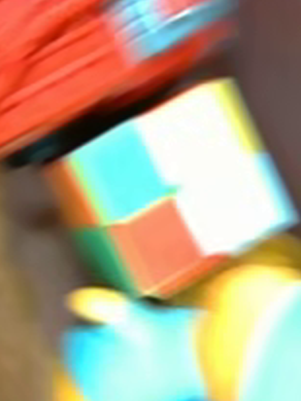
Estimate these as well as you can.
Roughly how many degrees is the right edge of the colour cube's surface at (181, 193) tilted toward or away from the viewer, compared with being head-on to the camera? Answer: 24° away
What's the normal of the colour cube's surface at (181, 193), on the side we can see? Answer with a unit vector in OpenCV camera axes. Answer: [0.37, 0.01, -0.93]
